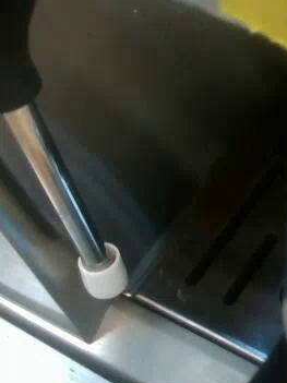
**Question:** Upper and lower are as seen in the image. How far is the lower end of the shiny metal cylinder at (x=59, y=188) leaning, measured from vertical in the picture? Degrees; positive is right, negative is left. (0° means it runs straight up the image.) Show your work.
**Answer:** Ends: lower (x=100, y=265); upper (x=17, y=108)
Result: 28

